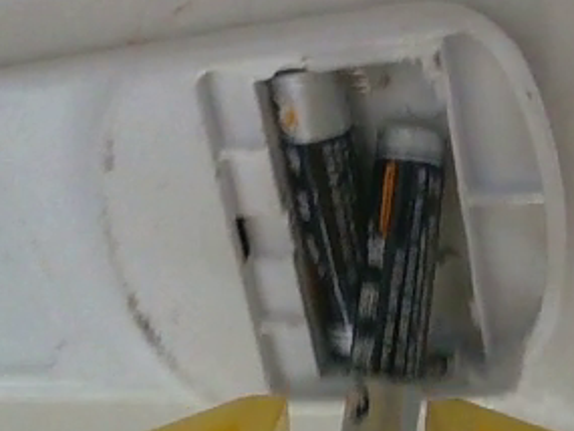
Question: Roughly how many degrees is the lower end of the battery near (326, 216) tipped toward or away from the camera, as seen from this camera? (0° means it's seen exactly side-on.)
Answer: 22 degrees away from the camera

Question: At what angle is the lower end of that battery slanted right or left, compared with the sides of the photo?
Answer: 4 degrees right

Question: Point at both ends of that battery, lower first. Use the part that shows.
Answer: (337, 368) and (315, 68)

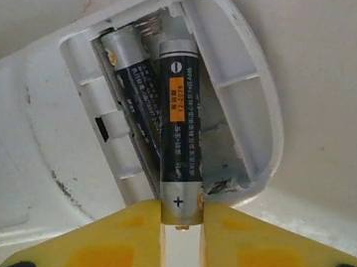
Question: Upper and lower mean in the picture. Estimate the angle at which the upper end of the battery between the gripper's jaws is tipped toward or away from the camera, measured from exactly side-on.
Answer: 1 degree toward the camera

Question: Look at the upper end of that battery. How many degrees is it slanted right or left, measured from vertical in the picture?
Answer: 2 degrees left

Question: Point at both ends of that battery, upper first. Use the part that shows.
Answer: (178, 40) and (184, 225)

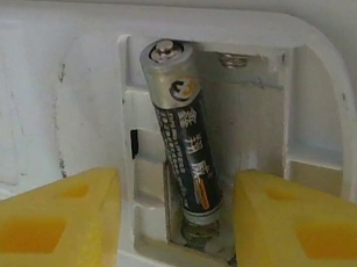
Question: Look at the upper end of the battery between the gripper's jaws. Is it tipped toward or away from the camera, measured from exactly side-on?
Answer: toward the camera

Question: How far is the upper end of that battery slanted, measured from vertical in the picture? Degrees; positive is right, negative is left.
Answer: -14

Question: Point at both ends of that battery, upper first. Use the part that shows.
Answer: (163, 39) and (207, 225)

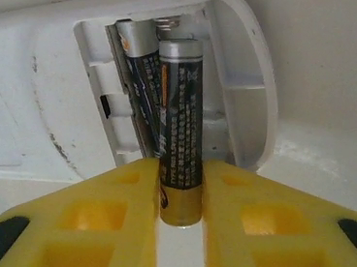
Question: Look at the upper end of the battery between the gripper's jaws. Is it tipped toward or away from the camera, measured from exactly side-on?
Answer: toward the camera

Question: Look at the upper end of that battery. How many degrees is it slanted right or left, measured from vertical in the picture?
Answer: 1 degree right

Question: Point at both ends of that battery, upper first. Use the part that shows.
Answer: (183, 40) and (180, 225)

